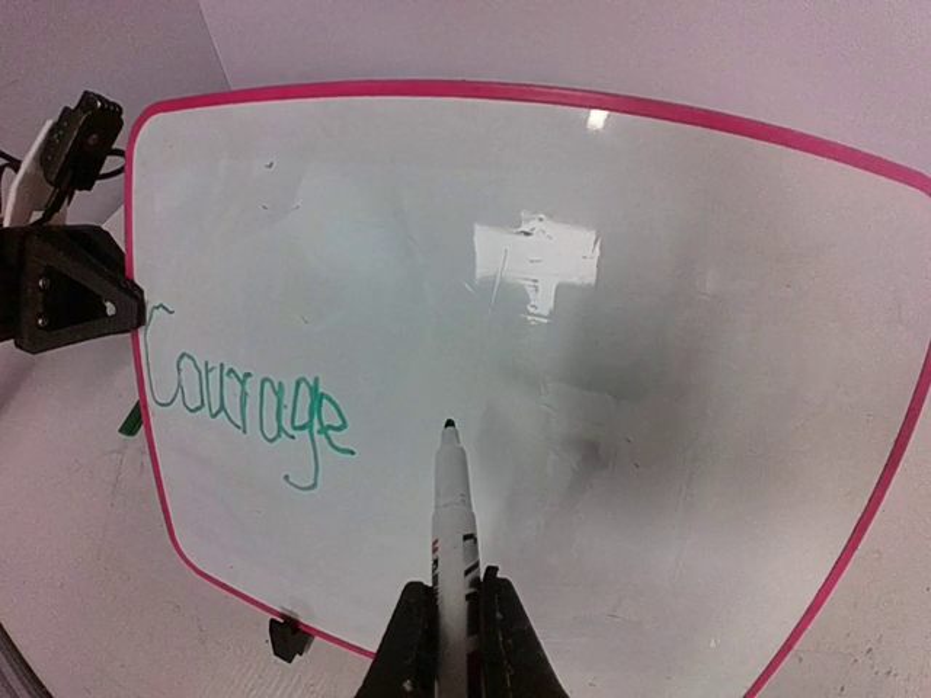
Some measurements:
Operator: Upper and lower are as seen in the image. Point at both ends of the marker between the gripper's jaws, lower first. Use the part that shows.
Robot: [459, 697] and [452, 419]
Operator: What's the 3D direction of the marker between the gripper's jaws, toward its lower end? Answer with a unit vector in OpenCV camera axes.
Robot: [0.03, 0.35, -0.94]
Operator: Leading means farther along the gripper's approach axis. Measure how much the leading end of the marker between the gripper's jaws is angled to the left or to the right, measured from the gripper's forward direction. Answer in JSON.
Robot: {"direction": "left", "degrees": 1}
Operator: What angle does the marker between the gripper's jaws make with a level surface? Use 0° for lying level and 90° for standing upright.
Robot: 33°.
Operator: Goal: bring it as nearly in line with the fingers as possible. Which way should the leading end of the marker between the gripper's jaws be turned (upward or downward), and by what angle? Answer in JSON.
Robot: {"turn": "up", "degrees": 6}
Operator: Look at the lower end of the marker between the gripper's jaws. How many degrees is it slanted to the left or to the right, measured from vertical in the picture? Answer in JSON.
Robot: {"direction": "right", "degrees": 1}
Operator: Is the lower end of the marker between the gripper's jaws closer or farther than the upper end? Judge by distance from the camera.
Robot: Closer.
